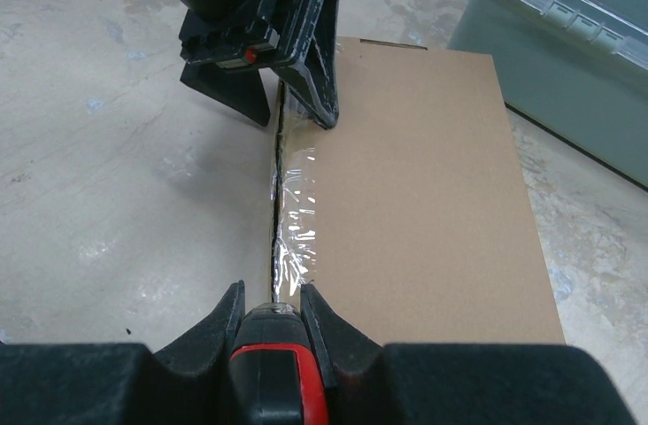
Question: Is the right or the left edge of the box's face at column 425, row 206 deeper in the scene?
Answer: the right edge

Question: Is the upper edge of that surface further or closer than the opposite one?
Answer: further

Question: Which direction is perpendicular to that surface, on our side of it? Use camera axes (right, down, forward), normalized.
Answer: (0.18, -0.44, -0.88)

